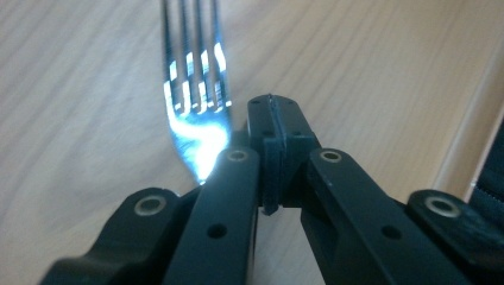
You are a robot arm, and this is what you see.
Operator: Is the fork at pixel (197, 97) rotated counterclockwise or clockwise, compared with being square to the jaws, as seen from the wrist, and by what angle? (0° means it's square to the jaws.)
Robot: counterclockwise by 6 degrees
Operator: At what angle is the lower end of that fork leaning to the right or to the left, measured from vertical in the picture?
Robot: to the right by 5 degrees
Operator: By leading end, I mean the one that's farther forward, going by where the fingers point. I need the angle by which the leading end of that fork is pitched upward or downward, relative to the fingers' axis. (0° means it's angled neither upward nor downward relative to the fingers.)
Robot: upward by 72 degrees
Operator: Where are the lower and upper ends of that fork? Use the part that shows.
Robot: (205, 183) and (188, 0)
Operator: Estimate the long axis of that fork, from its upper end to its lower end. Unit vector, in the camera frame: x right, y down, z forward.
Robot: (0.10, 1.00, -0.01)
